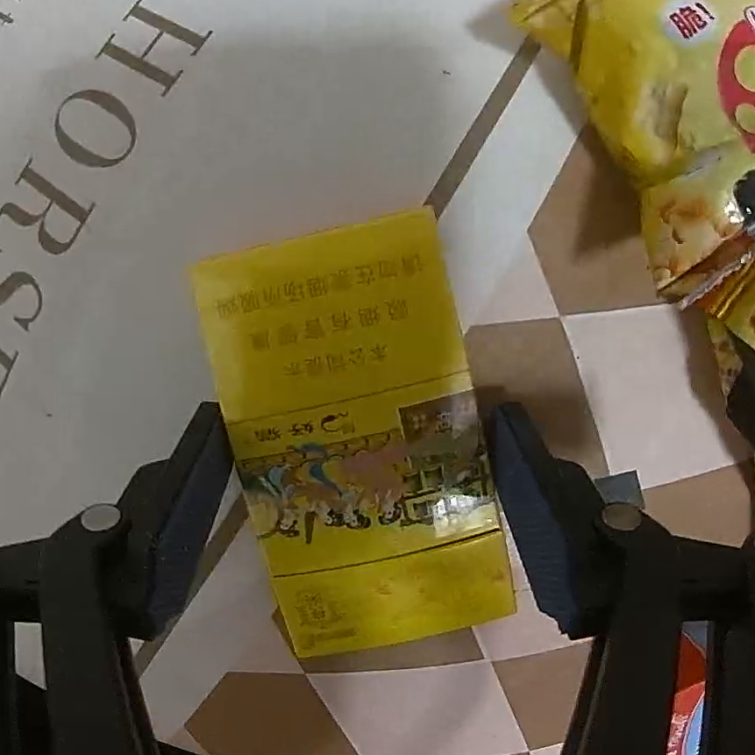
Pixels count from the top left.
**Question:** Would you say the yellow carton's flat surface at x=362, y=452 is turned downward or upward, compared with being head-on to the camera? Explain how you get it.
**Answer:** Normal (right, down, forward): (0.08, 0.11, -0.99)
Result: downward

